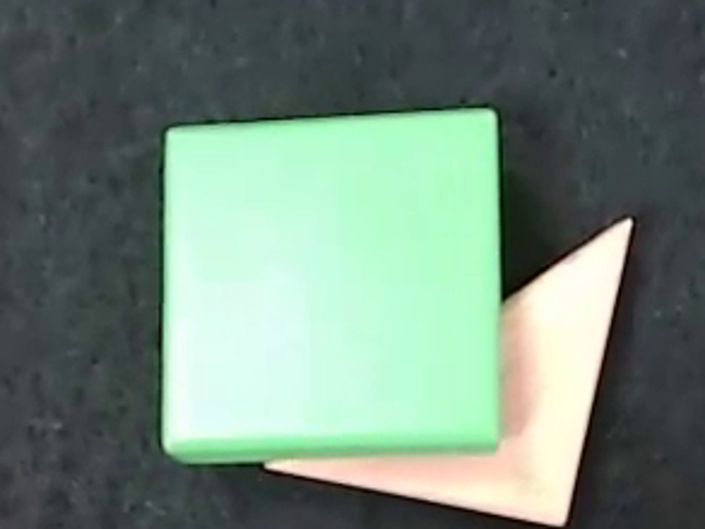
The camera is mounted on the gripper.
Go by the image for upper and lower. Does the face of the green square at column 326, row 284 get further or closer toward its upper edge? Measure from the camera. Further.
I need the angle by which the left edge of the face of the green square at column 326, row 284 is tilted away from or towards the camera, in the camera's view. 7 degrees away.
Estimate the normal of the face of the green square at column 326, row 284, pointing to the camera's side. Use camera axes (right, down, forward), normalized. (-0.10, -0.28, -0.95)
